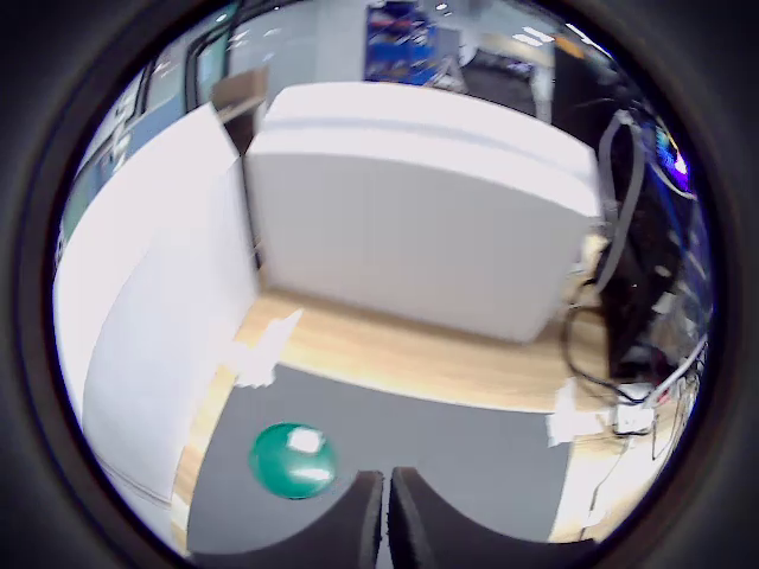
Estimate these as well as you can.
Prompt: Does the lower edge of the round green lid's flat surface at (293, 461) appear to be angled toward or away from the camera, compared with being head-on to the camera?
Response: Toward.

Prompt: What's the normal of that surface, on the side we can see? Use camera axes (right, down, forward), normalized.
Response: x=0.02, y=-0.69, z=-0.72

